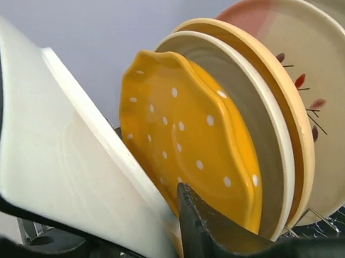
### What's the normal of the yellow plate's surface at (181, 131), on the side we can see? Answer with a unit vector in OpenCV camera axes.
x=-0.83, y=0.08, z=-0.56

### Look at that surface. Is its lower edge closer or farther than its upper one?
farther

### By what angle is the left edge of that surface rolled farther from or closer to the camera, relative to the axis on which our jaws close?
59° farther

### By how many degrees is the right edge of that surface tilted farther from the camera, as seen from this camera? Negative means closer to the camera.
-54

